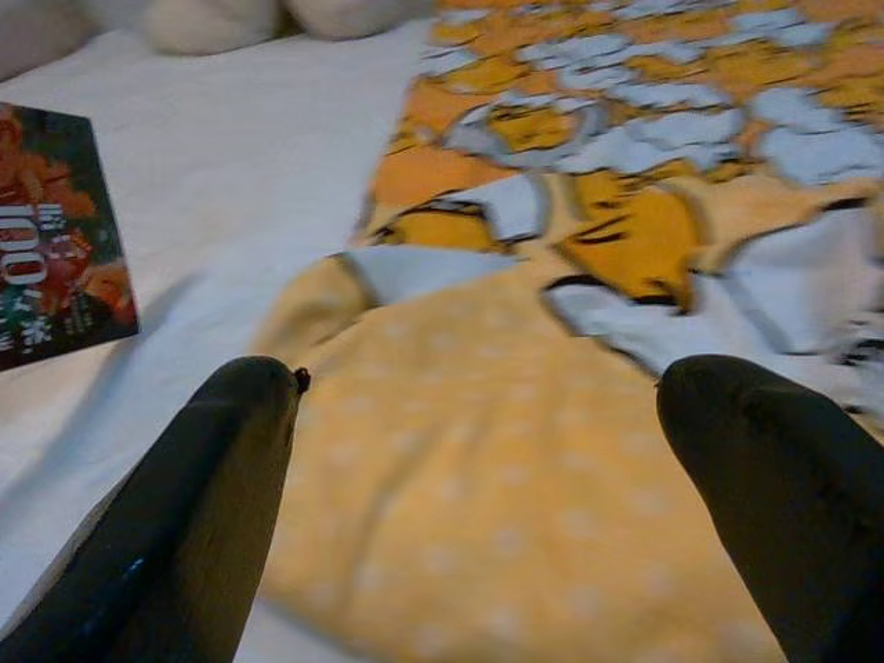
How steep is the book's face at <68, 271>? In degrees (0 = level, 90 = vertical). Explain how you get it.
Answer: Normal (right, down, forward): x=0.91, y=-0.03, z=-0.42
Up: x=-0.13, y=-0.80, z=-0.58
Result: 81 deg.
